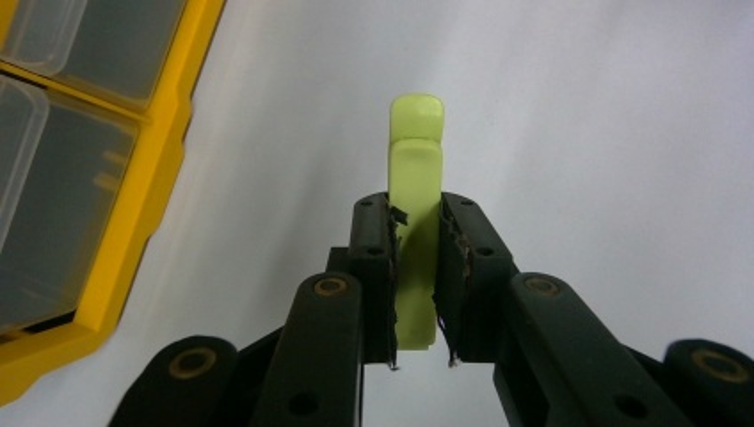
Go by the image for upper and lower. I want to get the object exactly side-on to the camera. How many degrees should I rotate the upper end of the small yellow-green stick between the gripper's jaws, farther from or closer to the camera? Turn it farther from the camera by 21 degrees.
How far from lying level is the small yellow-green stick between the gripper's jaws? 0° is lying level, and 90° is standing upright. 18 degrees.
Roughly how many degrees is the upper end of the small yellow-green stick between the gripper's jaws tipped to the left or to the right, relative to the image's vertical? 0 degrees.
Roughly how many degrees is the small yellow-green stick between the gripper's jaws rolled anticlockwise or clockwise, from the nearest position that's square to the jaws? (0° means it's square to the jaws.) Anticlockwise by 2 degrees.
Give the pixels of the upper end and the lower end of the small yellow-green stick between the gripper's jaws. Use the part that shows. <415, 94> and <417, 350>
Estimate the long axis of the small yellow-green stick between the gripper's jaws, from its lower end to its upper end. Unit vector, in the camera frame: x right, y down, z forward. [-0.04, -0.95, -0.30]
